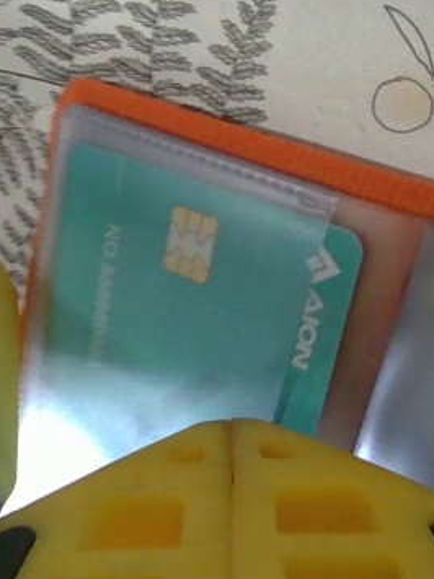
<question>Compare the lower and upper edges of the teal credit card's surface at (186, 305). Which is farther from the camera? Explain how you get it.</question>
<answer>Normal (right, down, forward): x=-0.51, y=0.23, z=-0.83
Result: Lower</answer>
